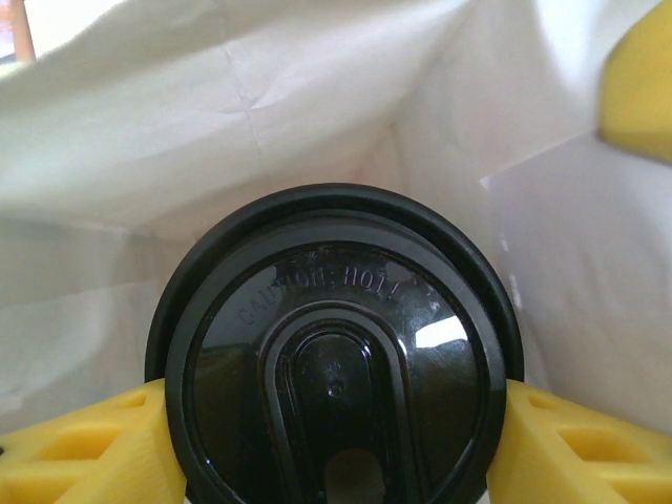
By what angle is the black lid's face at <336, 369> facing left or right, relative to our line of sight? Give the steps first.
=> Normal (right, down, forward): [0.04, -0.03, -1.00]
Result: right by 2 degrees
